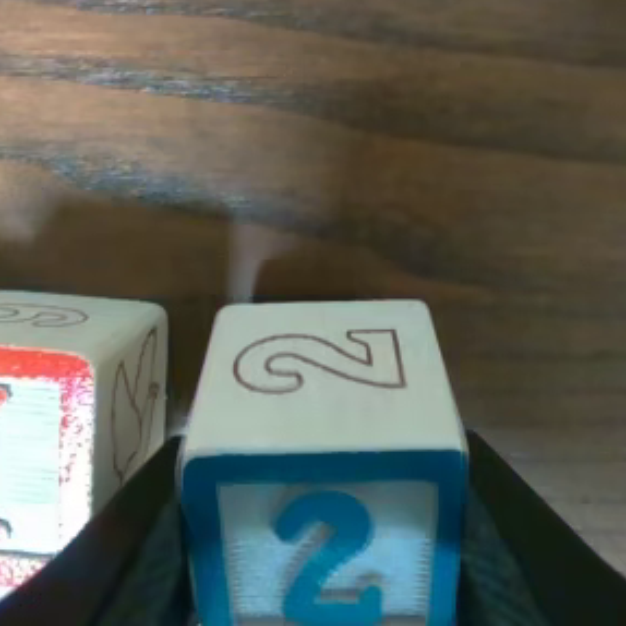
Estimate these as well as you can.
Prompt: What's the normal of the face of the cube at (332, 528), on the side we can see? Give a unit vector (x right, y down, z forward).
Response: (0.04, 0.45, -0.89)

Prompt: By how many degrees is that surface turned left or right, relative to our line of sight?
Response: 5° right.

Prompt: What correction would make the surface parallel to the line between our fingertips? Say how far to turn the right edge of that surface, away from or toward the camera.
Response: Turn it 3° toward the camera.

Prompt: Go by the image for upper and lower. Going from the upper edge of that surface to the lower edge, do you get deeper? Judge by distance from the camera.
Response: Yes.

